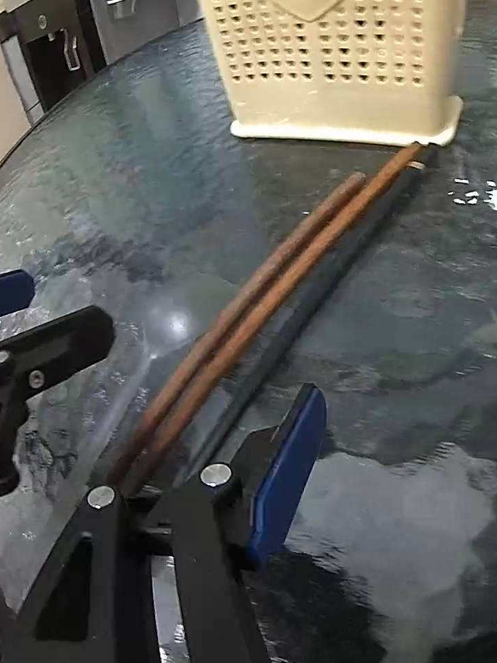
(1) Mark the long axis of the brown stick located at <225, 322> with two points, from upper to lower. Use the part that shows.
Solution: <362, 173> and <108, 483>
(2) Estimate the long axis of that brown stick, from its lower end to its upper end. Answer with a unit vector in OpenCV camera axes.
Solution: x=0.63, y=-0.75, z=0.22
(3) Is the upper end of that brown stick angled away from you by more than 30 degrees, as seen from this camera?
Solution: No.
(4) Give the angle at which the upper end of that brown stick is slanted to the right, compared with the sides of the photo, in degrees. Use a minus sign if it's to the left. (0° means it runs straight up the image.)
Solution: 39
